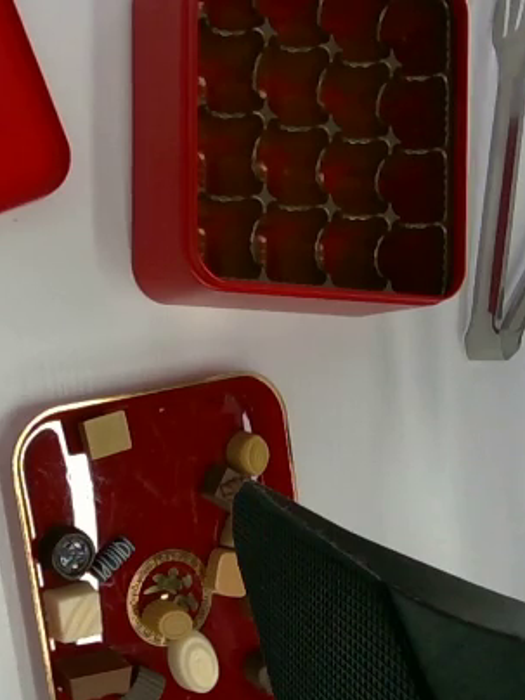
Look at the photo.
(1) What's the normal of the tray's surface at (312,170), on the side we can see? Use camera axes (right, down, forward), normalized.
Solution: (0.58, -0.08, -0.81)
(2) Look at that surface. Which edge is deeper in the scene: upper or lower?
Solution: Upper
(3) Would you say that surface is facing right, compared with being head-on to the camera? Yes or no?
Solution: Yes
